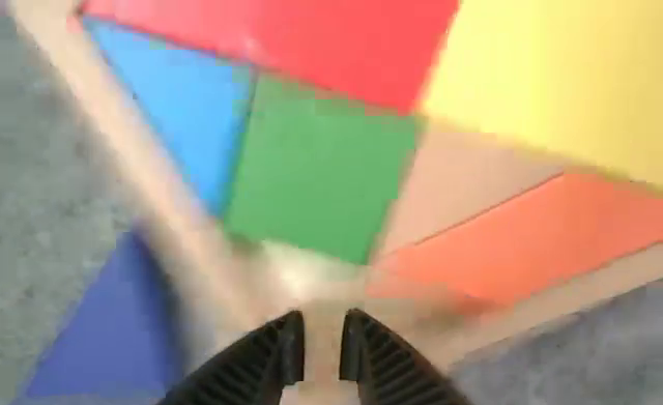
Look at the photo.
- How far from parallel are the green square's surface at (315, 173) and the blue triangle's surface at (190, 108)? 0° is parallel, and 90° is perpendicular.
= 2°
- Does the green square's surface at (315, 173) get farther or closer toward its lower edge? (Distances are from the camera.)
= farther
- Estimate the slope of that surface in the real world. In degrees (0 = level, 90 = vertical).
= 4°
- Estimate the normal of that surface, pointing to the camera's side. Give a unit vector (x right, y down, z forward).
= [-0.02, 0.38, -0.92]
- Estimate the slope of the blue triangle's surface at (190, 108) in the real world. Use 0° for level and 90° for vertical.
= 3°
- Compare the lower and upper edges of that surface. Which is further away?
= lower
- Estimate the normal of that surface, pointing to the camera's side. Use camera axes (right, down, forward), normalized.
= [-0.04, 0.37, -0.93]
